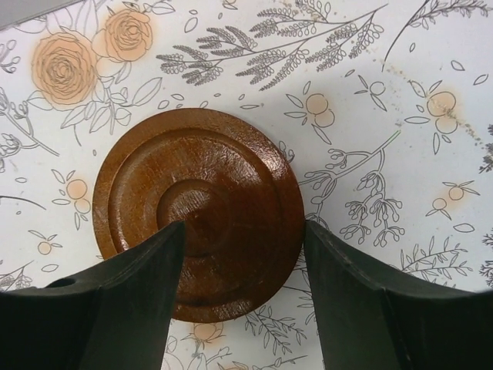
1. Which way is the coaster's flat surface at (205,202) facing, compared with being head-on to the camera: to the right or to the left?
left
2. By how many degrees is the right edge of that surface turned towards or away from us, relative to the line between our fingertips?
7 deg towards
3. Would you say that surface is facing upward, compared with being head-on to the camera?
no
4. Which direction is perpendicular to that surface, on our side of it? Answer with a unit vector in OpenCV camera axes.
(-0.12, 0.13, -0.98)
